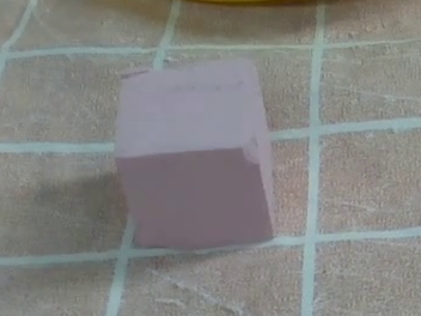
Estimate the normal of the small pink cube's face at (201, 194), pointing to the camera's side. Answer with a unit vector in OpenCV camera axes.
x=-0.07, y=0.69, z=-0.72
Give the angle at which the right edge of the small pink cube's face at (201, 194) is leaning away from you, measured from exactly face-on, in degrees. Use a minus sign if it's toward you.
-6
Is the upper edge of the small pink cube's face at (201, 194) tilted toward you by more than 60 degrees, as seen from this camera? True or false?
false
